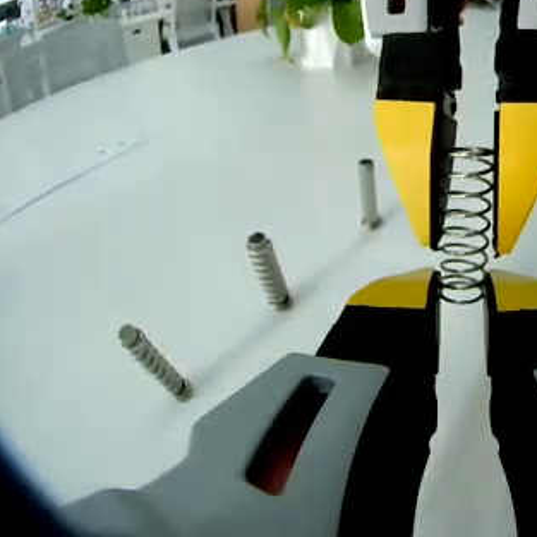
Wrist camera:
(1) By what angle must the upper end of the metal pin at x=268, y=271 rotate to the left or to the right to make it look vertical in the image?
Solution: turn it right by 21°
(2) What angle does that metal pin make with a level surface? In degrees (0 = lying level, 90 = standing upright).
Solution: 89°
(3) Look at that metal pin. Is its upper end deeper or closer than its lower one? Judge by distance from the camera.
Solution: closer
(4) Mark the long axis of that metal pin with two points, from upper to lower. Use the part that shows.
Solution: x=255, y=232 and x=283, y=309
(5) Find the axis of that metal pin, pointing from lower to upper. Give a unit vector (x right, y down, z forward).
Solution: x=-0.23, y=-0.69, z=-0.68
